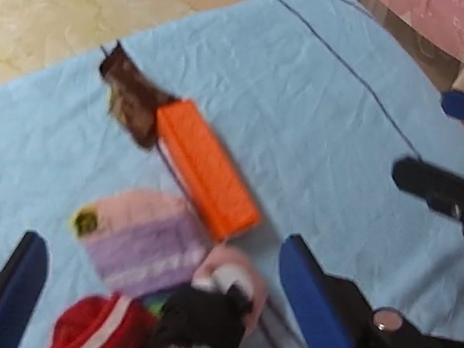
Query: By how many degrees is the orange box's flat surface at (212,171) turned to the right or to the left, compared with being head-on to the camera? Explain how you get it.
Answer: Normal (right, down, forward): [0.16, -0.44, -0.89]
Result: 7 deg right.
